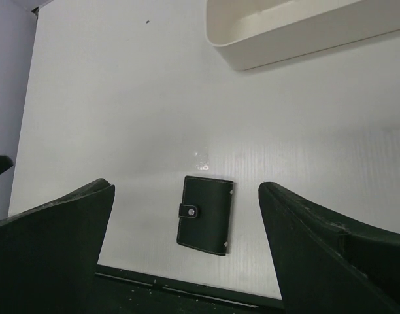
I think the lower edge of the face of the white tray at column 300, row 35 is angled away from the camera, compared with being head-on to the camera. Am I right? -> yes
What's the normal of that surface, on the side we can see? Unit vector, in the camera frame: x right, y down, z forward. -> x=-0.02, y=0.98, z=-0.22
